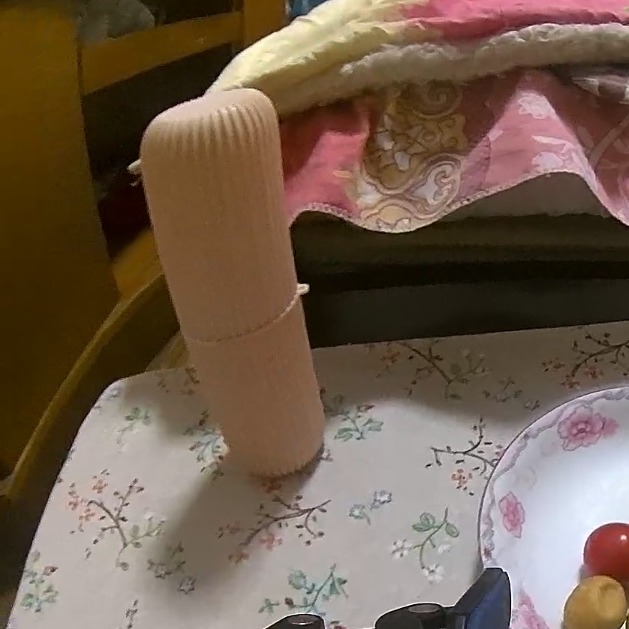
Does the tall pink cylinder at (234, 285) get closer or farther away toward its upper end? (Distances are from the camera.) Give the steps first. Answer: Ends: upper (209, 94); lower (287, 473)
Axis, lower to upper (right, down, forward): [-0.15, -0.84, -0.53]
Result: closer
